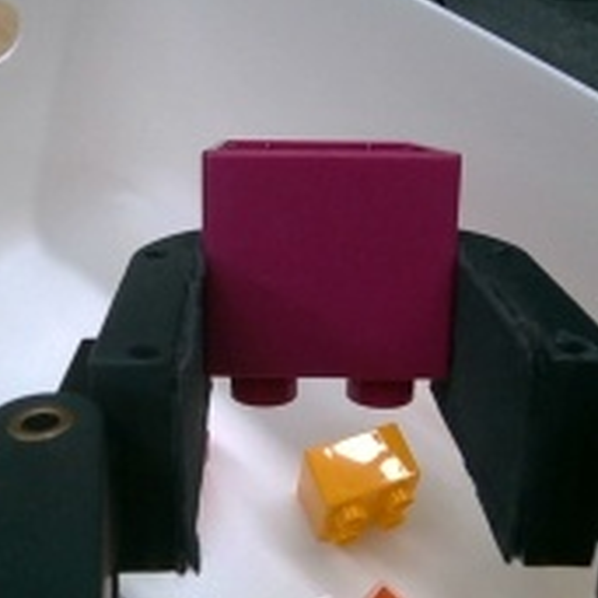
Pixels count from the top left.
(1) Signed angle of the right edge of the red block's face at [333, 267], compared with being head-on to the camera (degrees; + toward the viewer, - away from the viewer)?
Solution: -3
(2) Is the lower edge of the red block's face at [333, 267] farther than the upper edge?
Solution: yes
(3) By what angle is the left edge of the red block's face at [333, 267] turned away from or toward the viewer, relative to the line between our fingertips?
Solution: 3° away
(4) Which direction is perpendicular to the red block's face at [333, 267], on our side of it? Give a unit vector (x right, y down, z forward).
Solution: x=0.00, y=0.25, z=-0.97
